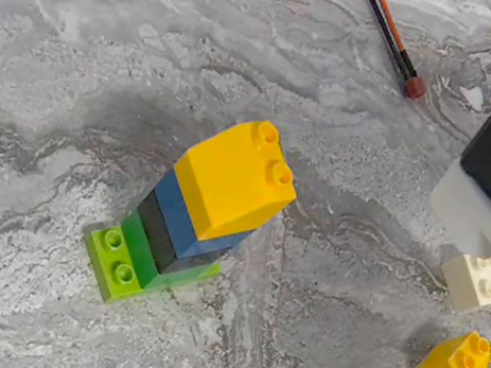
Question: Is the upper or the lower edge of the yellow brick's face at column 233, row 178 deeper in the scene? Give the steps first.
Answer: Normal (right, down, forward): (0.01, -0.15, -0.99)
Result: The upper edge.

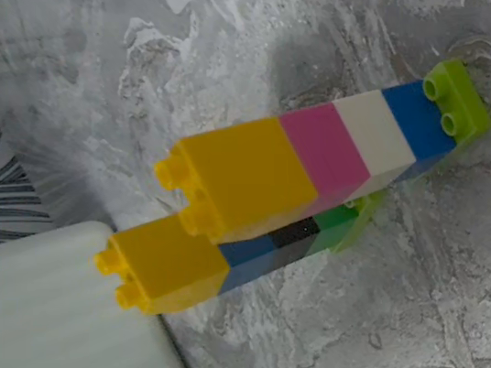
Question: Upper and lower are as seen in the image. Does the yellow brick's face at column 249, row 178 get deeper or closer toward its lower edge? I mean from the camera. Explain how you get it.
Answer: Normal (right, down, forward): (0.21, -0.31, -0.93)
Result: Closer.

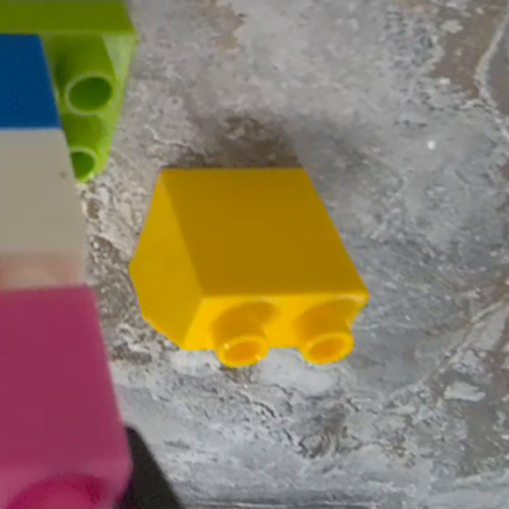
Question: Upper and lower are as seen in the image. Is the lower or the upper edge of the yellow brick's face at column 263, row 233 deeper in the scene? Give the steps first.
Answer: Normal (right, down, forward): (0.31, -0.61, -0.73)
Result: The upper edge.

